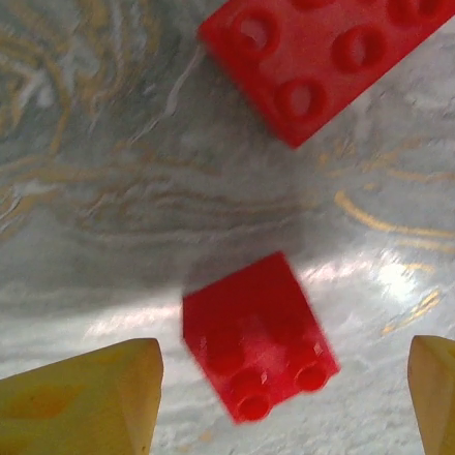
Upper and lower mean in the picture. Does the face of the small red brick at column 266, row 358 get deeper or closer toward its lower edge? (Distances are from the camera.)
deeper
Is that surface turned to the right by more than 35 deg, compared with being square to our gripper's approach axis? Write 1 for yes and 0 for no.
0
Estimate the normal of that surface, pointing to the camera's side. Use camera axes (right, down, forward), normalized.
x=0.10, y=0.29, z=-0.95
